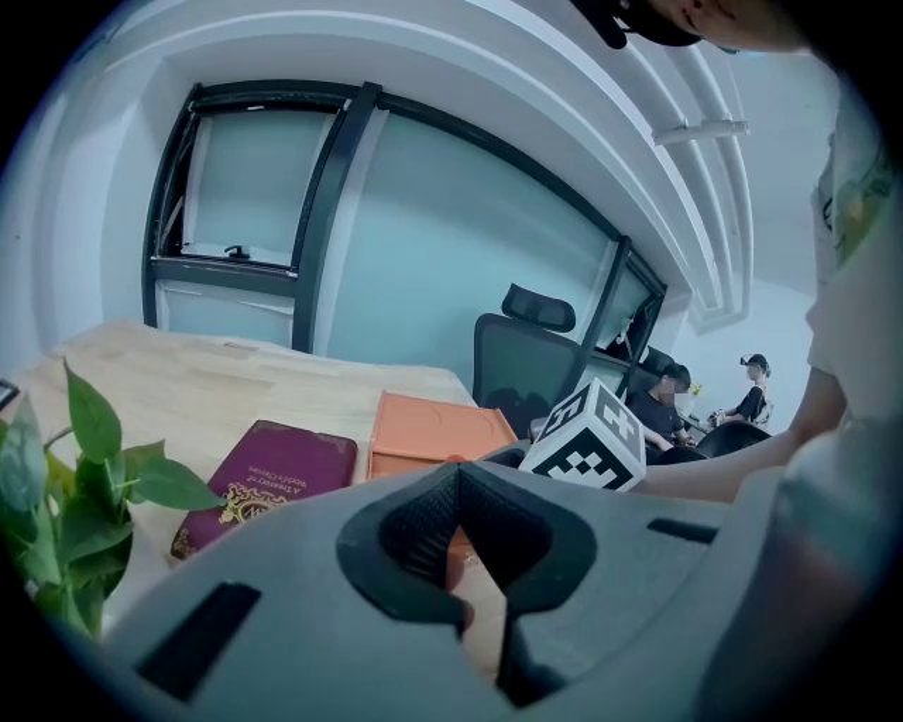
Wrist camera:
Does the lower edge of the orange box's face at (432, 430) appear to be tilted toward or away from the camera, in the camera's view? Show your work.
Normal (right, down, forward): x=0.31, y=-0.88, z=-0.36
Result: toward
